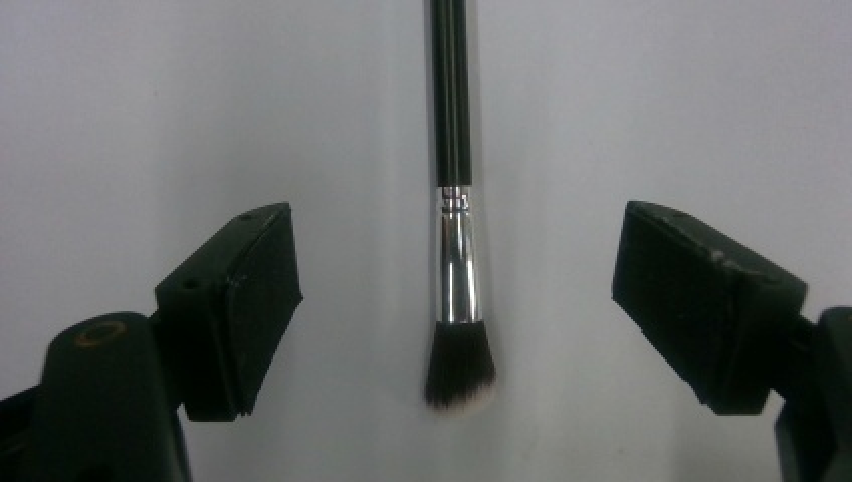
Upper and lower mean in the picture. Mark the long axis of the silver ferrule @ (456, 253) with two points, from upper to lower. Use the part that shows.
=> (453, 186) and (459, 321)
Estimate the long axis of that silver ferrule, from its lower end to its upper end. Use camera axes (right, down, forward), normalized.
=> x=-0.05, y=-1.00, z=-0.05
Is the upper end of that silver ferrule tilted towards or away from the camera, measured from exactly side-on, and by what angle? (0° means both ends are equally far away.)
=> 5 deg towards
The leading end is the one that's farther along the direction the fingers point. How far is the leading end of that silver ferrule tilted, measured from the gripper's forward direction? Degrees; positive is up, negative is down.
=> 75
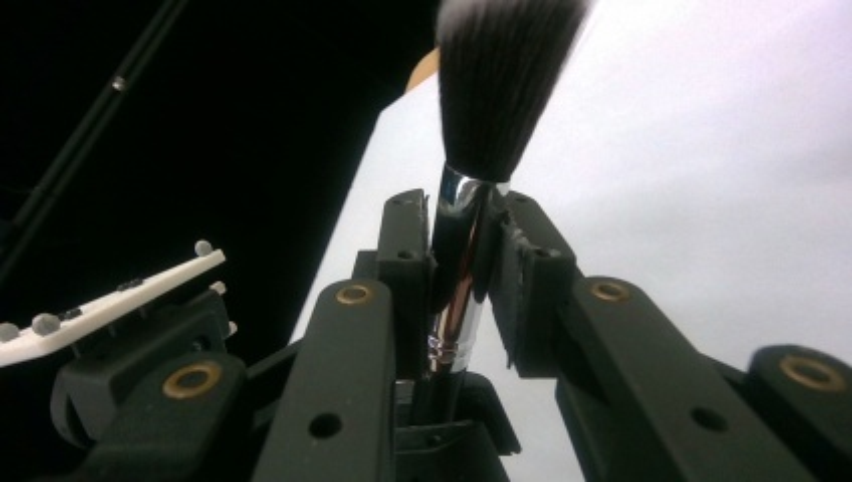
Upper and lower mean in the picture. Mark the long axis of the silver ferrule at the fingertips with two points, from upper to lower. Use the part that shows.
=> (466, 169) and (449, 374)
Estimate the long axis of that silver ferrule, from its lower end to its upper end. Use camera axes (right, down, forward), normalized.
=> x=0.05, y=-0.93, z=-0.35
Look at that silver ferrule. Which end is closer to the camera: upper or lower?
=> upper
